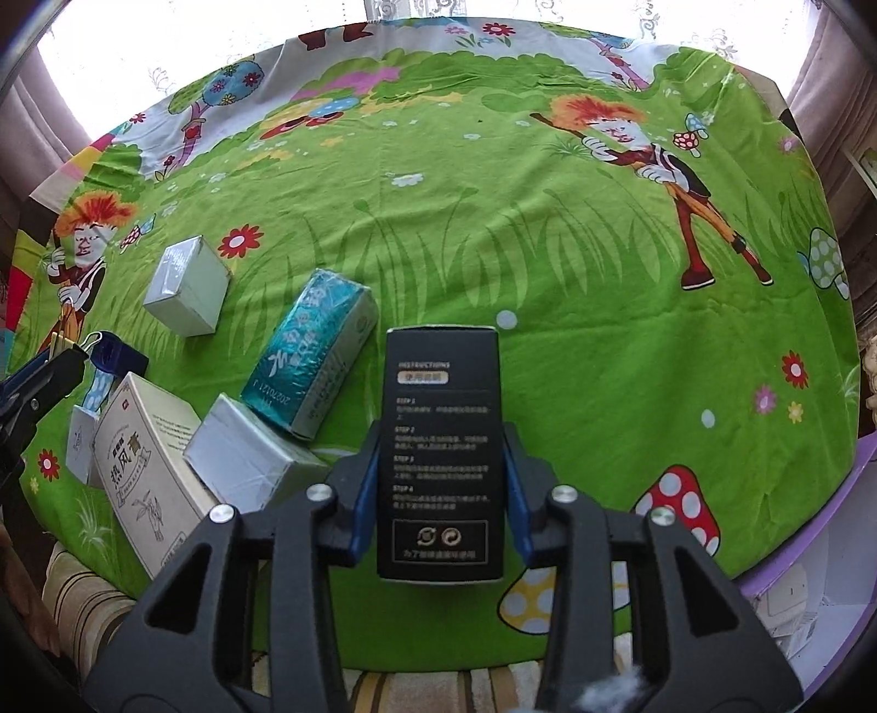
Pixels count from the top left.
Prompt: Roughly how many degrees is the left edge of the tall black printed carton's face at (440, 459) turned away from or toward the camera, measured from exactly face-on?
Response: 1 degree away from the camera

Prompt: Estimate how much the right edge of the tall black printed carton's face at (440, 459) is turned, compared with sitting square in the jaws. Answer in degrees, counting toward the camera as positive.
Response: 1

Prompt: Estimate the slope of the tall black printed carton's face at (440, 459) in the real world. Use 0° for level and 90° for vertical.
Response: 3 degrees

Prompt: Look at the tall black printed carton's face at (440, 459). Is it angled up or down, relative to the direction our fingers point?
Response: up

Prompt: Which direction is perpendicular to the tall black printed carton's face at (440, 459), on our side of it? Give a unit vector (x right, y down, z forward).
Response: (-0.03, -0.36, -0.93)

